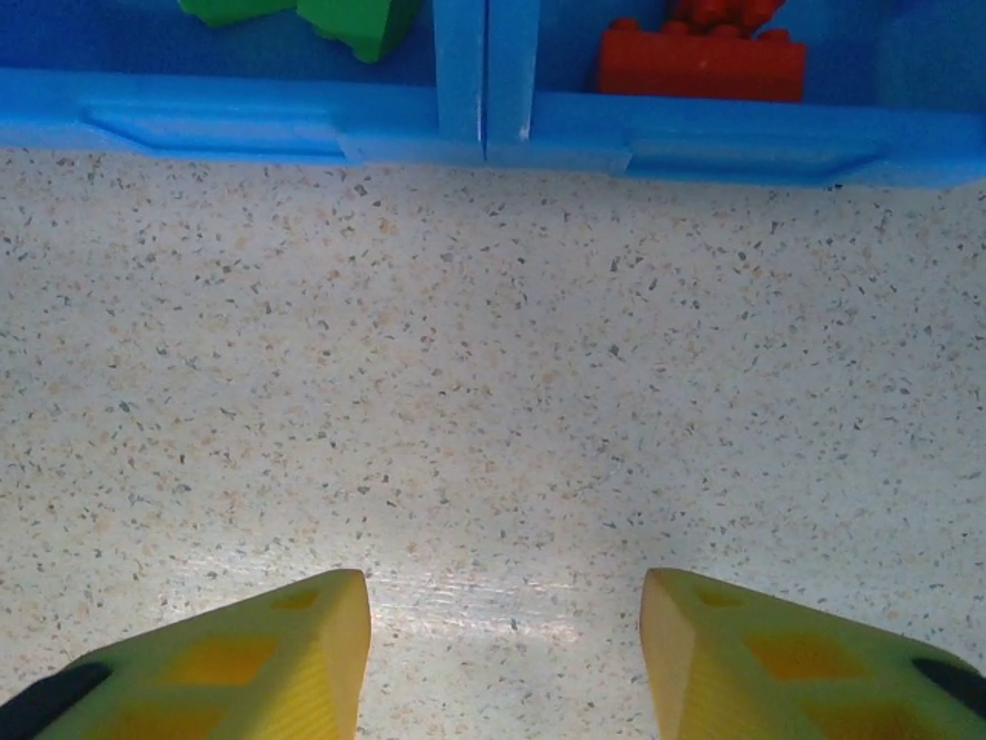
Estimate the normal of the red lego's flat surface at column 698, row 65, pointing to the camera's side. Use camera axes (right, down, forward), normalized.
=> (-0.03, 0.11, -0.99)
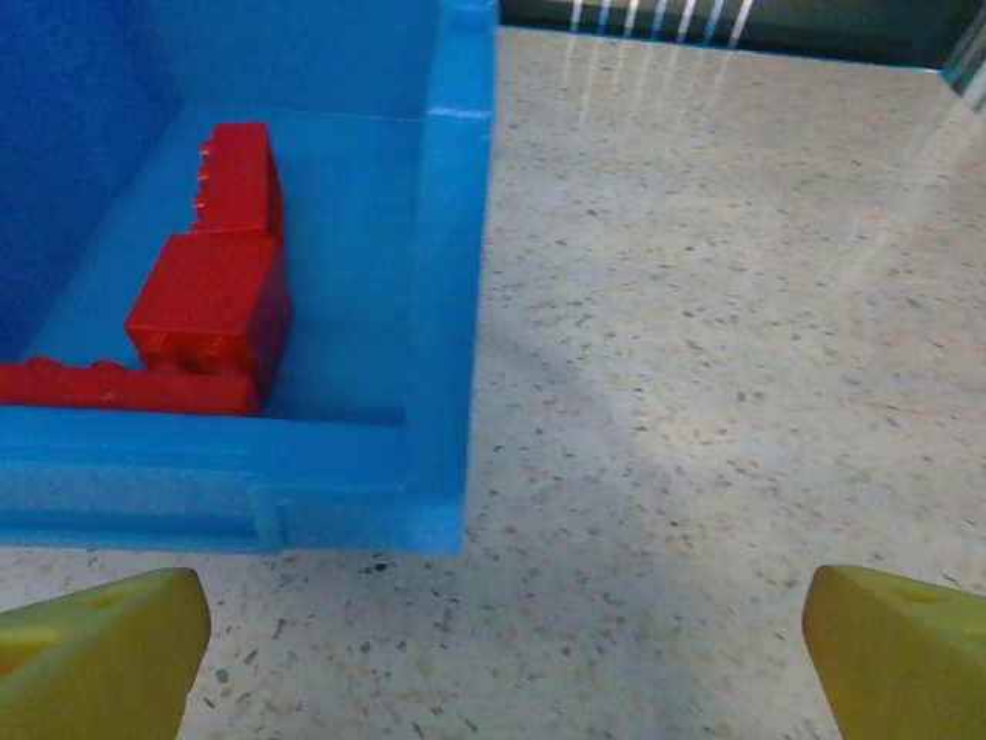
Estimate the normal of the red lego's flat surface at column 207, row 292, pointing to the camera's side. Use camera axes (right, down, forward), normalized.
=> (0.12, -0.63, -0.77)
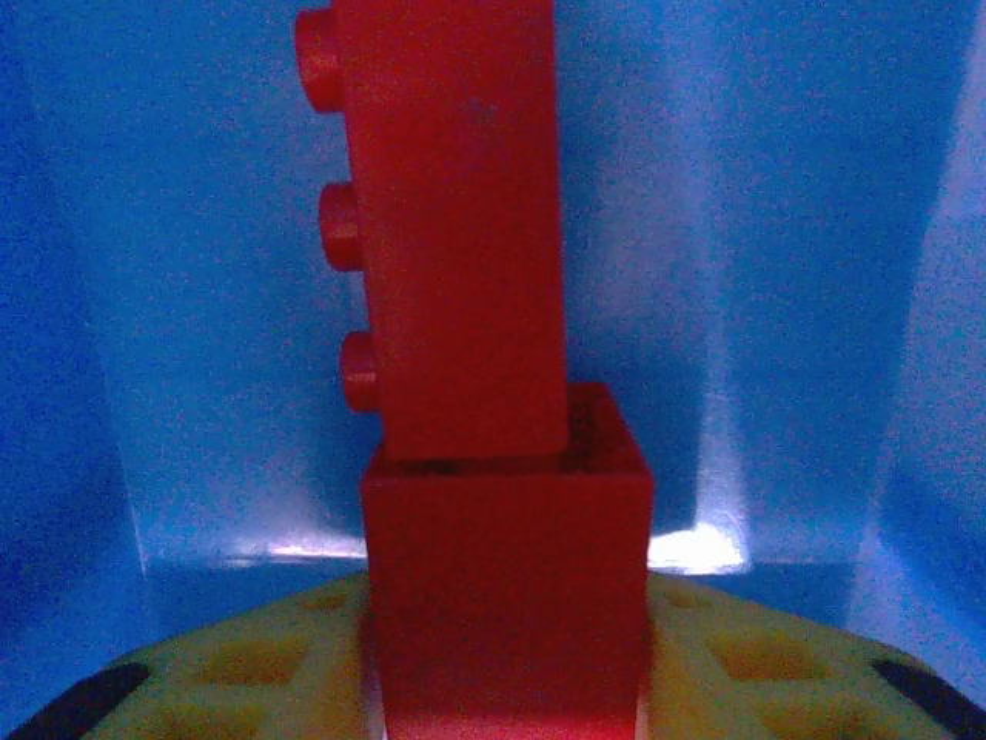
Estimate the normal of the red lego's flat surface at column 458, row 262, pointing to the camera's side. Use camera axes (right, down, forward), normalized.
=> (-0.02, 0.25, -0.97)
